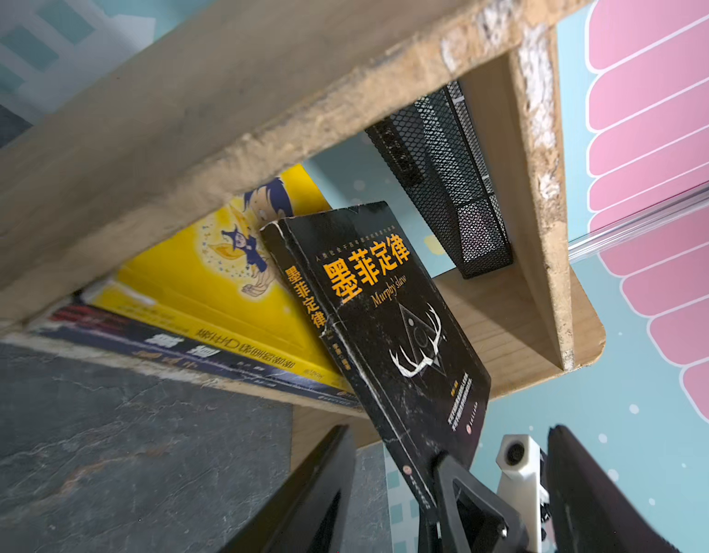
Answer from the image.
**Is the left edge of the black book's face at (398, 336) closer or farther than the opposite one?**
closer

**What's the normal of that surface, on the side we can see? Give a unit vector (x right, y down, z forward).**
[0.66, -0.43, -0.62]

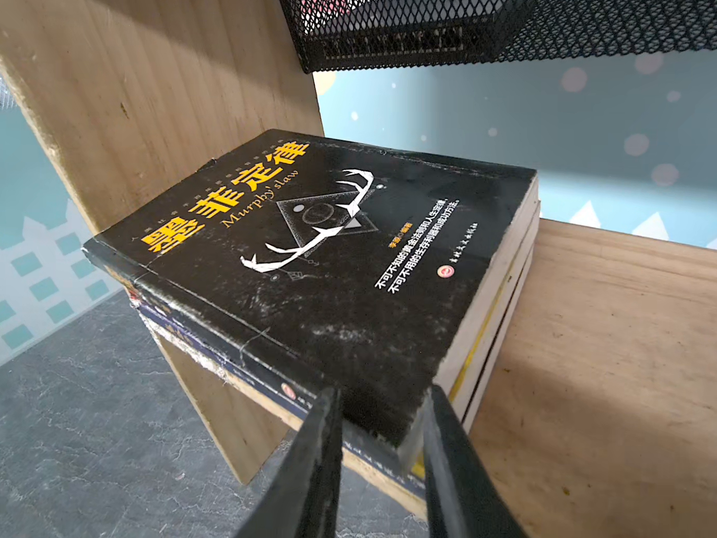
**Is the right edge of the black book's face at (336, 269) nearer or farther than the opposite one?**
nearer

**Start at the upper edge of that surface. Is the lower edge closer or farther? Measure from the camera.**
closer

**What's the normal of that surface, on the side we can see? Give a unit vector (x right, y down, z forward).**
[-0.20, -0.71, -0.67]

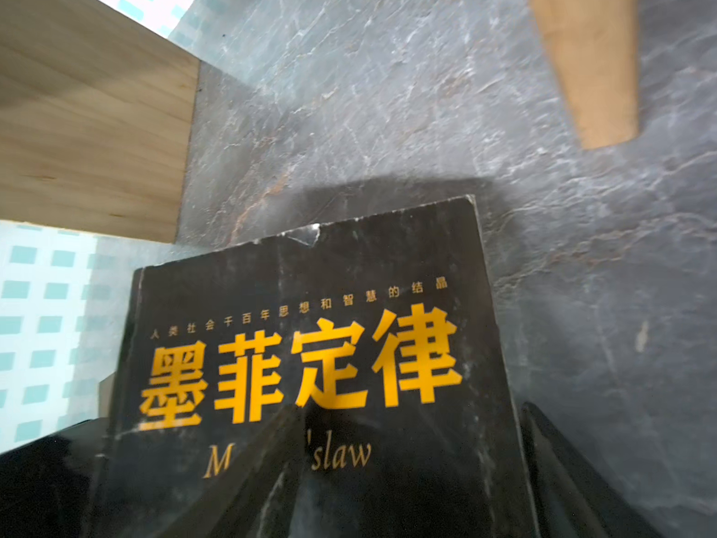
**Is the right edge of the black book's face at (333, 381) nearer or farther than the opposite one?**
nearer

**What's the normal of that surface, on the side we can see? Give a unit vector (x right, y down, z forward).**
[-0.38, -0.26, -0.89]

